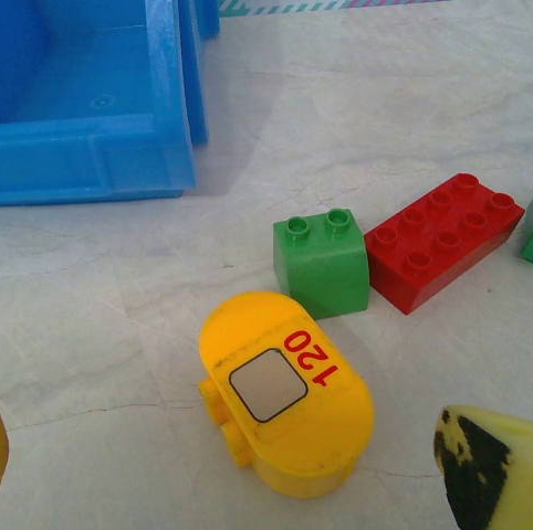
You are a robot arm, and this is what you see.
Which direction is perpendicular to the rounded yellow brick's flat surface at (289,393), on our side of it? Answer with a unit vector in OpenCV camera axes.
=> (-0.02, -0.60, -0.80)
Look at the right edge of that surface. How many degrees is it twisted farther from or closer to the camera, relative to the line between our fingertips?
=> 6° closer
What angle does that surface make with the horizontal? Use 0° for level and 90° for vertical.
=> 1°
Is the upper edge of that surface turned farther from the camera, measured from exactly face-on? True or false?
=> True
